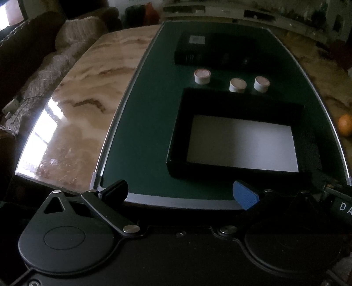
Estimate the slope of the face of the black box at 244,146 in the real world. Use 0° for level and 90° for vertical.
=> 1°
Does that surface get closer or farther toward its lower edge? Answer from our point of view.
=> Closer
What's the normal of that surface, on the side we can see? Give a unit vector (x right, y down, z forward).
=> x=-0.09, y=-0.50, z=-0.86
